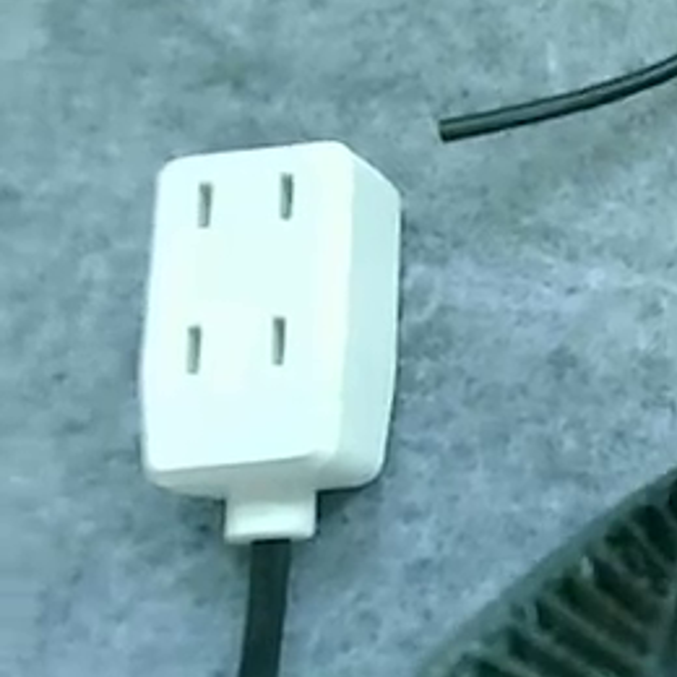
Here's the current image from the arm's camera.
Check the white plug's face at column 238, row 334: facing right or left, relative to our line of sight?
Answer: Left.
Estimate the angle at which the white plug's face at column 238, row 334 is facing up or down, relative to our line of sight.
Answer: Up by 17 degrees.
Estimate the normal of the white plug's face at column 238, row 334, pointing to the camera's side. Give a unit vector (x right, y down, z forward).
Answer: (-0.41, -0.25, -0.88)
